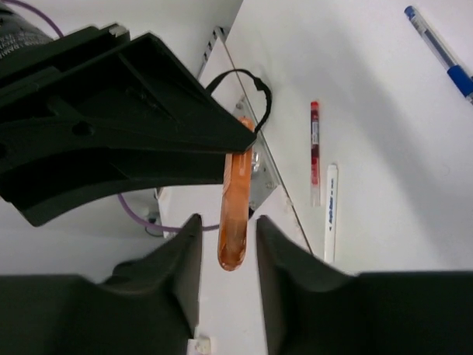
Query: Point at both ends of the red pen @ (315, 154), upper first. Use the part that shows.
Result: (314, 101) and (315, 206)
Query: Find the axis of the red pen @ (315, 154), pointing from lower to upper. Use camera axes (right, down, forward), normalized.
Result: (-0.01, -1.00, 0.01)
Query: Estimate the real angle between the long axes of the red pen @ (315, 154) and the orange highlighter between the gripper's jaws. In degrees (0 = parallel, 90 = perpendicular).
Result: 29°
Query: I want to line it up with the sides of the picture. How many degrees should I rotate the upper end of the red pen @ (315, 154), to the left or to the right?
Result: turn it 1° right
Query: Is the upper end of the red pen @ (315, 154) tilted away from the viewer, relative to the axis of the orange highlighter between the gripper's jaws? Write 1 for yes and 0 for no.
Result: 0
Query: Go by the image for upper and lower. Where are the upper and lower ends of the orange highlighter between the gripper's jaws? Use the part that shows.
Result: (240, 147) and (230, 271)
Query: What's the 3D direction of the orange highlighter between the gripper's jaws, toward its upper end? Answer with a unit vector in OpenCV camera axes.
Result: (0.07, -0.87, 0.48)
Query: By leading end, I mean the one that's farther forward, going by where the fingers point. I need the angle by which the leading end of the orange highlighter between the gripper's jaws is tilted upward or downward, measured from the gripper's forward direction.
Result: 12° up
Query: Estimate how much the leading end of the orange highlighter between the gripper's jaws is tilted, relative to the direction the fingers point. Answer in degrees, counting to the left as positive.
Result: -5
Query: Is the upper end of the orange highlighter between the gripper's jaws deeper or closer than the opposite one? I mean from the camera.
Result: deeper
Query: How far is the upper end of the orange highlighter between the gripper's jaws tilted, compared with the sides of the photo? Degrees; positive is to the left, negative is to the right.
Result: -4
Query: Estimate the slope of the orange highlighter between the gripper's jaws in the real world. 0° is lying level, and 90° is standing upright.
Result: 16°
